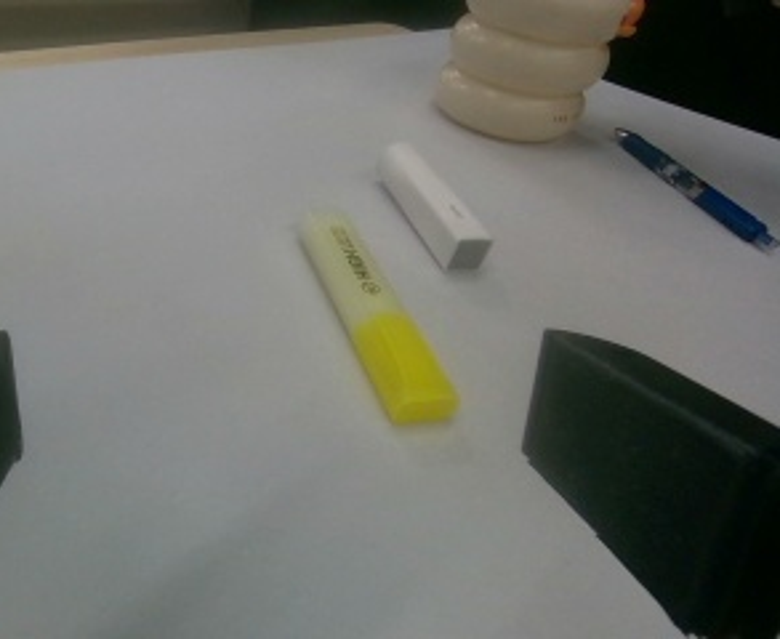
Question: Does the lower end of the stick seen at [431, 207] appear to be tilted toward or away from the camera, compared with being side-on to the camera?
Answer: toward

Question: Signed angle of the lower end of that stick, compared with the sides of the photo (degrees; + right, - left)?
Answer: 38

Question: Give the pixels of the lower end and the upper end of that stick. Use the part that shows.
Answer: [477, 267] and [385, 148]

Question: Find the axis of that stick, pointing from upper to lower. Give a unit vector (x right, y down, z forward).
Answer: x=0.37, y=0.70, z=-0.61

